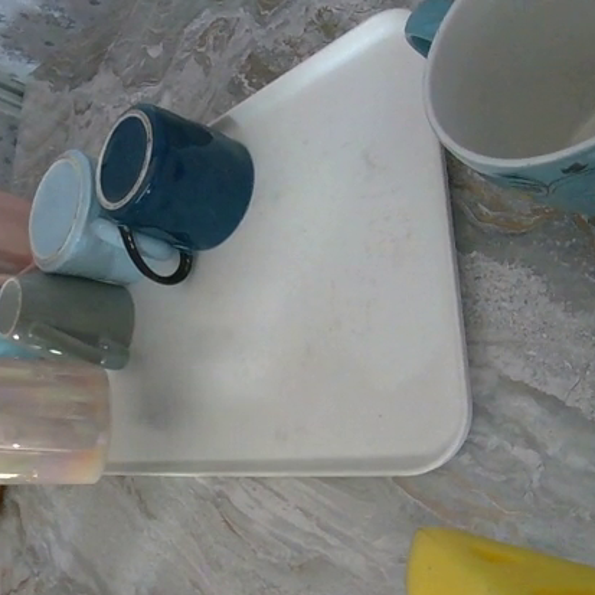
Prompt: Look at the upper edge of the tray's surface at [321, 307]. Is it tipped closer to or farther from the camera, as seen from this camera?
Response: Farther

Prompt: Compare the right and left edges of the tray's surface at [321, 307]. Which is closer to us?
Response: Right

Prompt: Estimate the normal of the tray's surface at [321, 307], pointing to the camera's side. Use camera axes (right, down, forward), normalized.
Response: (-0.63, -0.20, -0.75)

